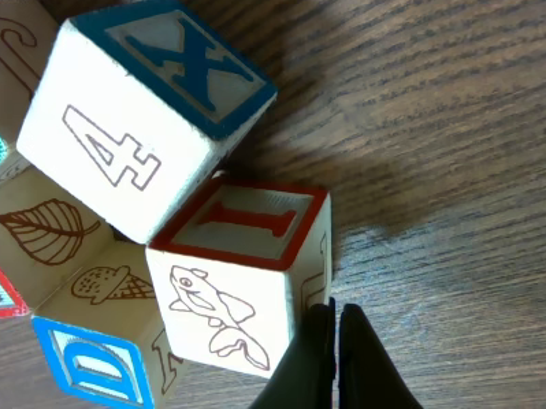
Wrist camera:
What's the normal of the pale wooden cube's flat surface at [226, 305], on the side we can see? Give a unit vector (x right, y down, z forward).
[-0.35, 0.50, -0.79]

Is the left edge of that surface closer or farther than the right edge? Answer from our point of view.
Farther

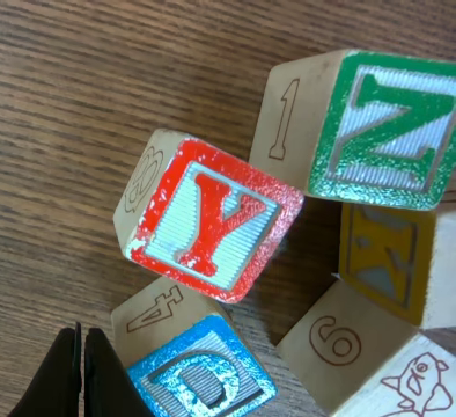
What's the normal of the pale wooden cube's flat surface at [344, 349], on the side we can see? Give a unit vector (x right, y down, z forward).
[-0.73, -0.54, -0.42]

